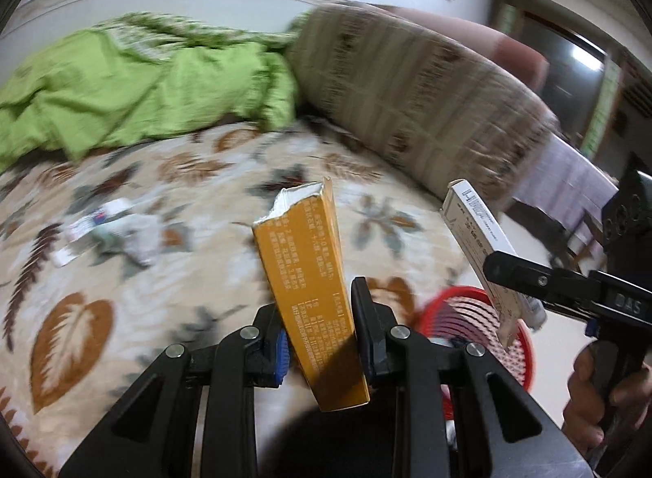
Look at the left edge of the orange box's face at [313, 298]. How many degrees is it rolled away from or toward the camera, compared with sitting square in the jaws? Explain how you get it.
Normal (right, down, forward): [0.10, 0.23, -0.97]
Line between the fingertips: [1.00, 0.01, 0.02]
Result: Toward by 5°
